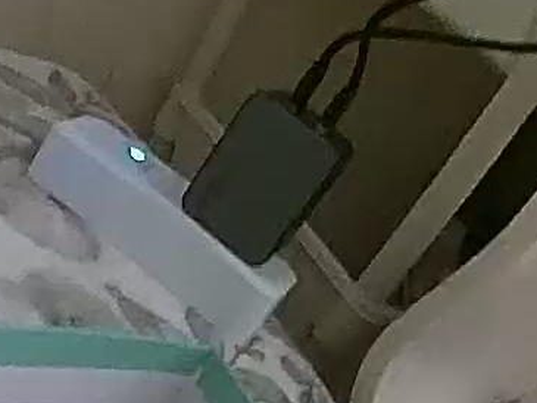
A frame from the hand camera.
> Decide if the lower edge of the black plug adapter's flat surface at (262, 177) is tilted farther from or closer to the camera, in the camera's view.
Farther
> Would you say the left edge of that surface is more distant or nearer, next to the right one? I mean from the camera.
More distant
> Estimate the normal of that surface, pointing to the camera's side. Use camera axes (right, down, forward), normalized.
[-0.22, 0.19, -0.96]
